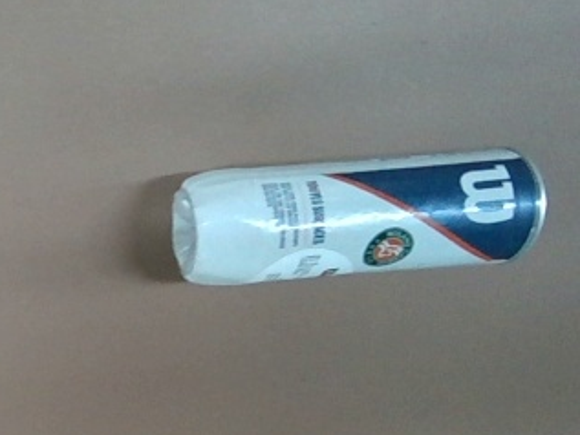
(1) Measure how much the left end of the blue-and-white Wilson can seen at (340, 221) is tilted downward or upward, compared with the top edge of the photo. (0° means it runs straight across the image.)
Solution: Down by 6°.
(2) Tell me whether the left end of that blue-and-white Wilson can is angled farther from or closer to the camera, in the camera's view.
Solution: Closer.
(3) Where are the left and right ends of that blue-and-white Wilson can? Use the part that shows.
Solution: (173, 238) and (544, 200)
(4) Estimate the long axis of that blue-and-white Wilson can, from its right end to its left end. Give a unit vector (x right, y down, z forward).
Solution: (-0.92, 0.08, -0.38)
